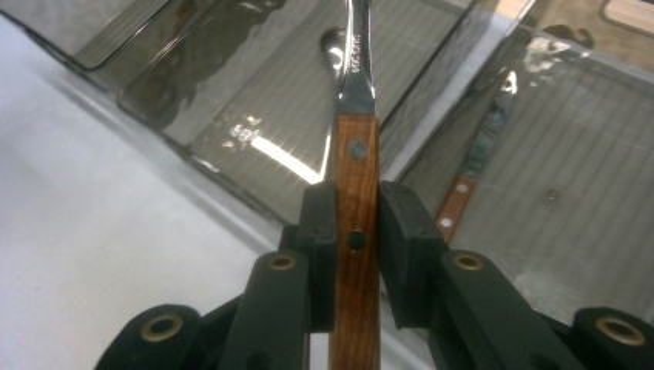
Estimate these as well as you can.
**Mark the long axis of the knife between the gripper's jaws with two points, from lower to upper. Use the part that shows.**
357,369 and 356,0

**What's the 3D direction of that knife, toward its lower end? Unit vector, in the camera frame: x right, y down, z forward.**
[0.00, 1.00, -0.07]

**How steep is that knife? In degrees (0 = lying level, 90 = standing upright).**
18°

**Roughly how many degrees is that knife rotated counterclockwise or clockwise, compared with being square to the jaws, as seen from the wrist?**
0°

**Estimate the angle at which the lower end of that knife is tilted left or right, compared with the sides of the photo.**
0°

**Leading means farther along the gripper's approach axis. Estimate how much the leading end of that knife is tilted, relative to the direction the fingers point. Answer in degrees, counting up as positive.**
68

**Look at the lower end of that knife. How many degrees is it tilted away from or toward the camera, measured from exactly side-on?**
5° toward

